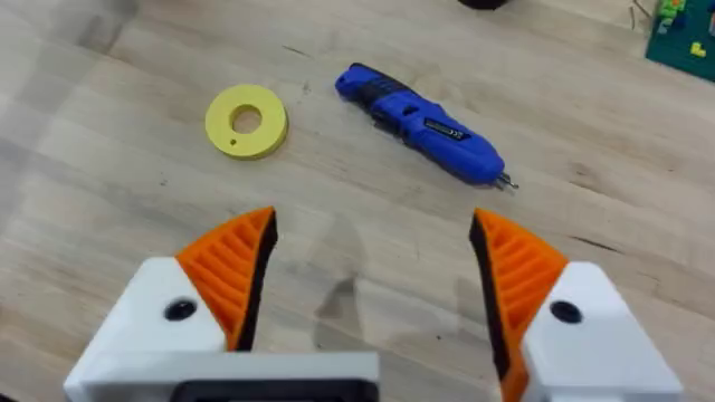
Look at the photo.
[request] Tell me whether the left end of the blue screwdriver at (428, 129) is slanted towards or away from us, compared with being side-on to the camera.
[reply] Away.
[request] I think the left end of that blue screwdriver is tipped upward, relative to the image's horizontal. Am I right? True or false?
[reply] True.
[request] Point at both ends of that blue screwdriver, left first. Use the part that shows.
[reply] (343, 70) and (515, 189)
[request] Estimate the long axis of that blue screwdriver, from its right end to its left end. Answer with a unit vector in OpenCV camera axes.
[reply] (-0.77, -0.60, 0.23)
